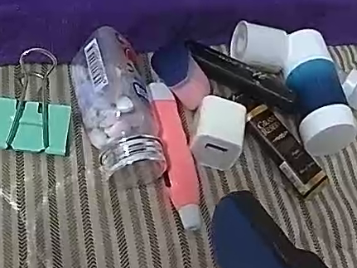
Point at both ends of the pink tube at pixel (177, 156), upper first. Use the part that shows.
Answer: (159, 81) and (192, 230)
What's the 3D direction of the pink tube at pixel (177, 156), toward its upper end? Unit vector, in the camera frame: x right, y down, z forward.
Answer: (-0.21, -0.86, 0.46)
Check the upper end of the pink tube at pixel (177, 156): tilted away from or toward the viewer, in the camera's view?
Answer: Away from the viewer
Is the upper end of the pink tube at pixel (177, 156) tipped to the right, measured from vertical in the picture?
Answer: No
